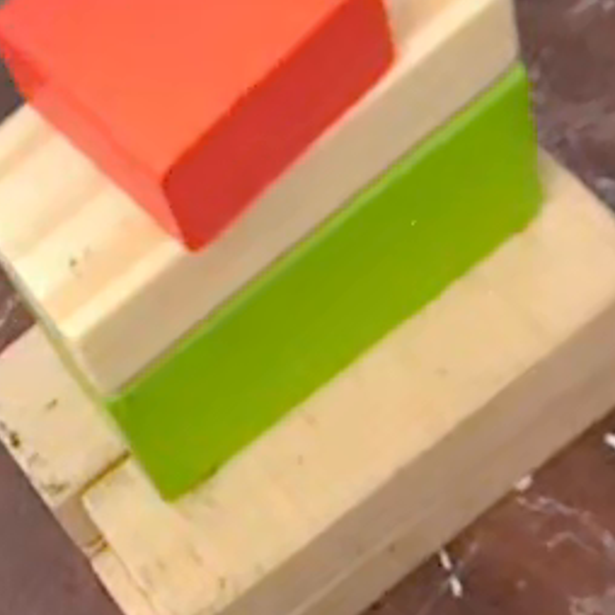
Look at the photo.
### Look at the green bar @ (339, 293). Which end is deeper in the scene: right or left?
right

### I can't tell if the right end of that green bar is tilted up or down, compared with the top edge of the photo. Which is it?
up

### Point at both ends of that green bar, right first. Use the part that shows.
(554, 113) and (136, 462)

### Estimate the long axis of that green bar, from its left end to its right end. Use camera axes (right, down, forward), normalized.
(0.78, -0.62, 0.13)

